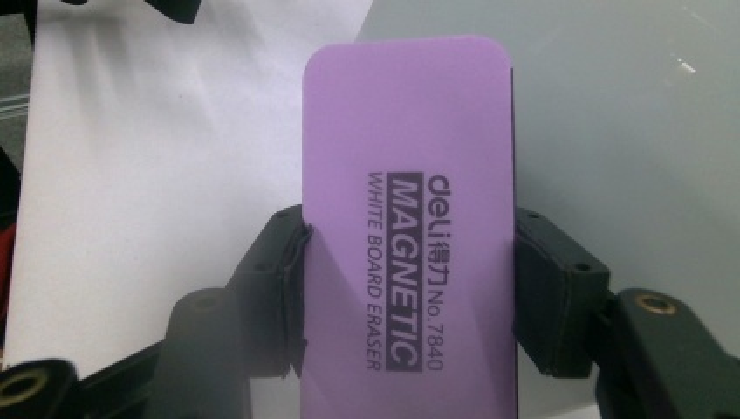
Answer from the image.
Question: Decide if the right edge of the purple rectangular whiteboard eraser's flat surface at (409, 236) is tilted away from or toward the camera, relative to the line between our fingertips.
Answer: toward the camera

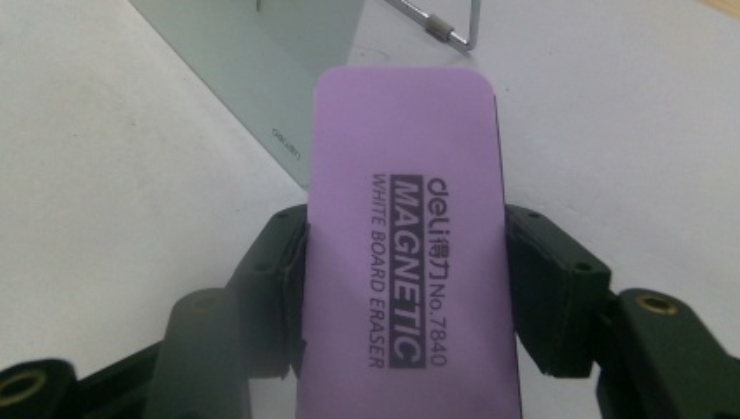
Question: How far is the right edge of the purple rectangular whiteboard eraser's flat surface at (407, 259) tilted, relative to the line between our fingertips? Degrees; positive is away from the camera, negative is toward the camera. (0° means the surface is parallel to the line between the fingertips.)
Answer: -2

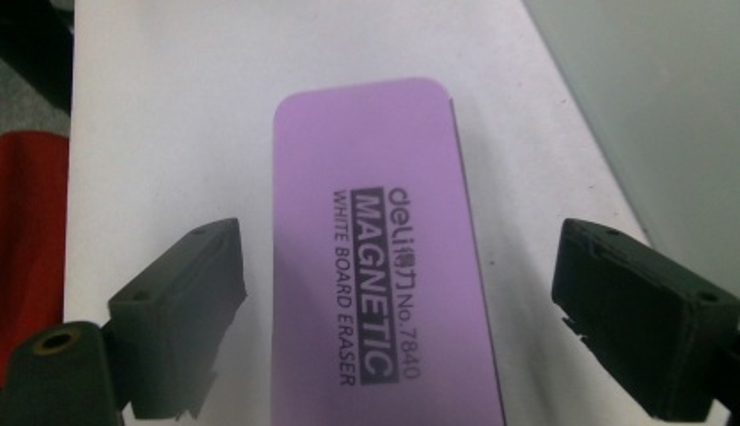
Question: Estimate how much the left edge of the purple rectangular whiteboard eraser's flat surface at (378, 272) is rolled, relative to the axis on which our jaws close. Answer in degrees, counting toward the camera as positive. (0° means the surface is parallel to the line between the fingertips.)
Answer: -7

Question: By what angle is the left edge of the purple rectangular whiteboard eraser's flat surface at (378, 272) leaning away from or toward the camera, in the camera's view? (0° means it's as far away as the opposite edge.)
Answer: 4 degrees away from the camera

